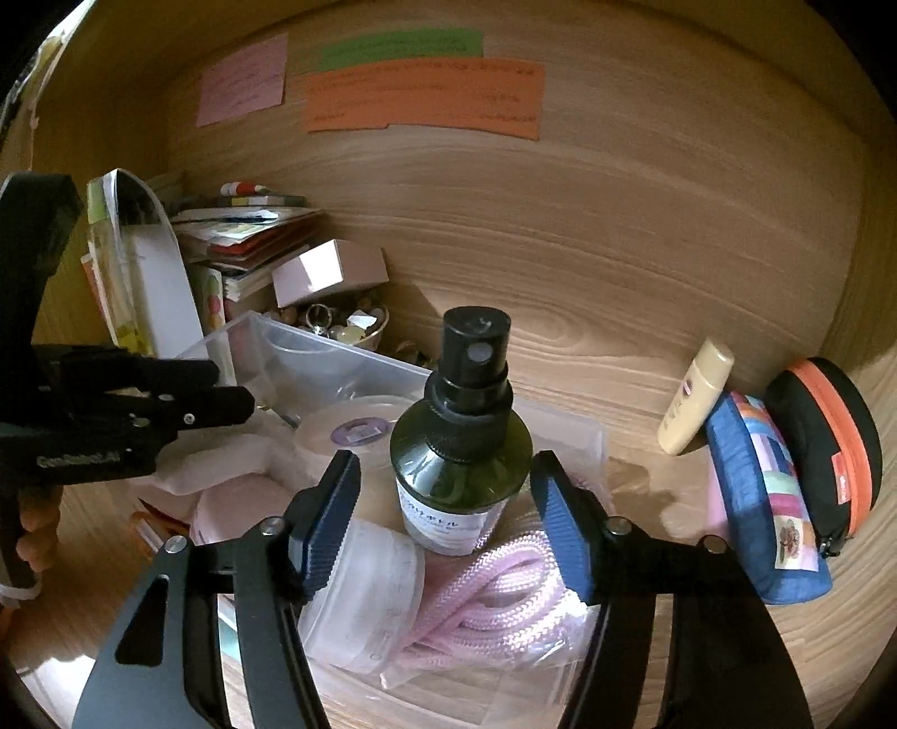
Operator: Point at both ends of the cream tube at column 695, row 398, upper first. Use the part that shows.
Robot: column 722, row 343 and column 665, row 451
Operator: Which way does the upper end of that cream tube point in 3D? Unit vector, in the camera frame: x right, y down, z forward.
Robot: [0.07, -0.83, -0.56]
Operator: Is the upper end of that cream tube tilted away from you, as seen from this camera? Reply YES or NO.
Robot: NO
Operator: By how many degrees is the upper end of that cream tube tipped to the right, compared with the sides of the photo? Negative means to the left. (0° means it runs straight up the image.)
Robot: 28
